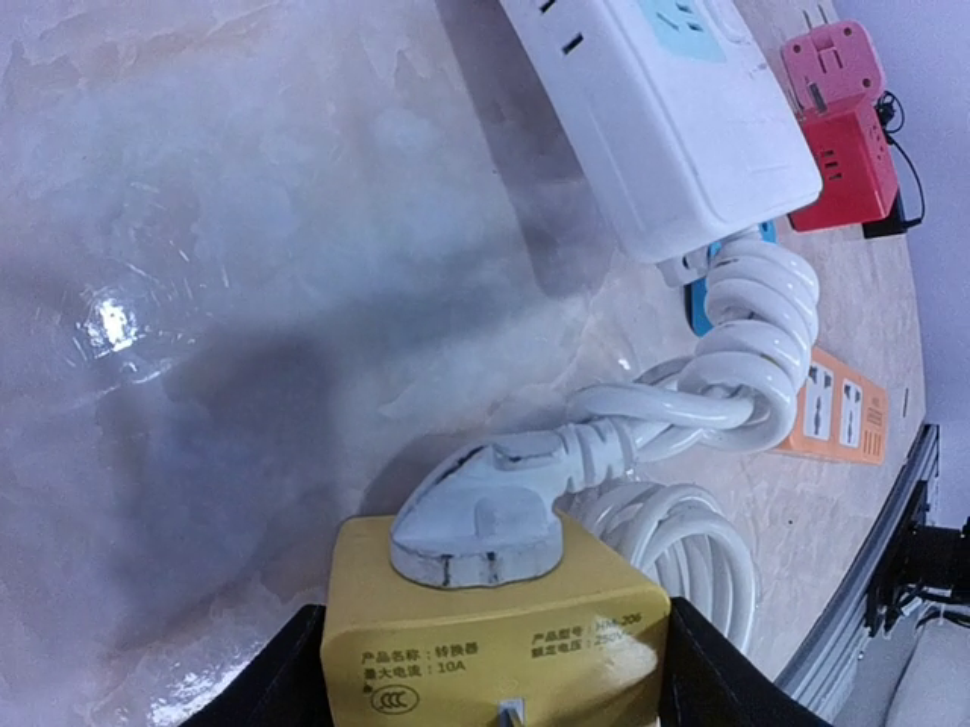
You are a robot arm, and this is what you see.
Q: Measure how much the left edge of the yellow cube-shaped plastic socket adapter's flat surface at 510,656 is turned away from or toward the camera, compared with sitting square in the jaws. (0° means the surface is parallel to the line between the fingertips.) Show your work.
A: Normal (right, down, forward): x=0.17, y=-0.02, z=-0.98
Line between the fingertips: x=1.00, y=-0.02, z=-0.01
Result: 10° toward
